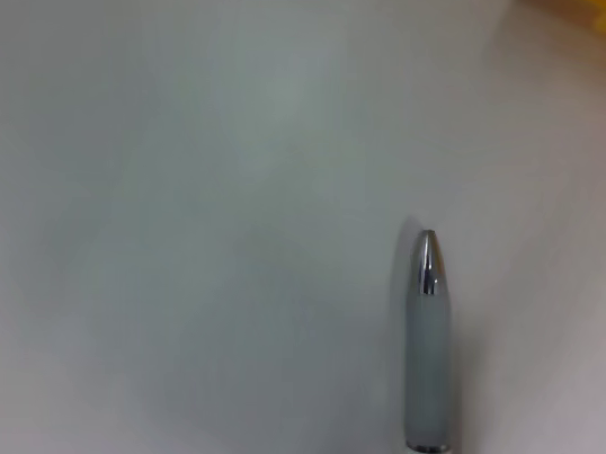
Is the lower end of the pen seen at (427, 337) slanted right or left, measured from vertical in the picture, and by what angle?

0°

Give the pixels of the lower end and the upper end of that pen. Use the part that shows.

(428, 453) and (427, 230)

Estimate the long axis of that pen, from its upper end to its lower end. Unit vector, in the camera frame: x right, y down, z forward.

(-0.02, 1.00, -0.02)

